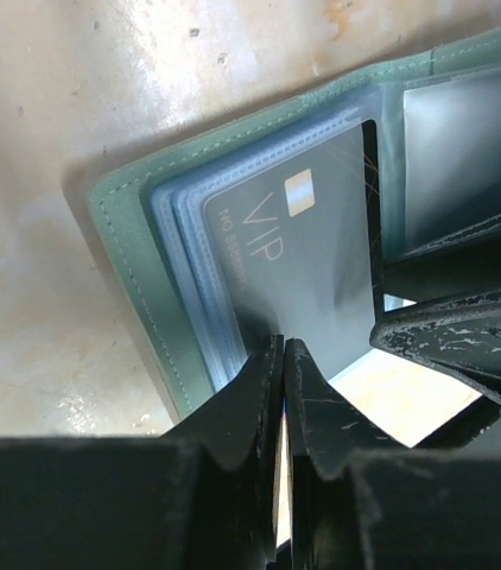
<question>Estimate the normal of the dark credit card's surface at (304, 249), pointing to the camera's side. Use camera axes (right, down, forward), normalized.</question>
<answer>x=0.54, y=0.41, z=-0.73</answer>
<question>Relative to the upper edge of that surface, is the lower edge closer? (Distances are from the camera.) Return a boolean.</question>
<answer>False</answer>
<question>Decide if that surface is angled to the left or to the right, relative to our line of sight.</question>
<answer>Right</answer>
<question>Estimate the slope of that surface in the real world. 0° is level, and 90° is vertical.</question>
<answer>2°</answer>
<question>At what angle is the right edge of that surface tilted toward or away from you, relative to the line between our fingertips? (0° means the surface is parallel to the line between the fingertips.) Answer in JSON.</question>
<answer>{"direction": "away", "degrees": 36}</answer>
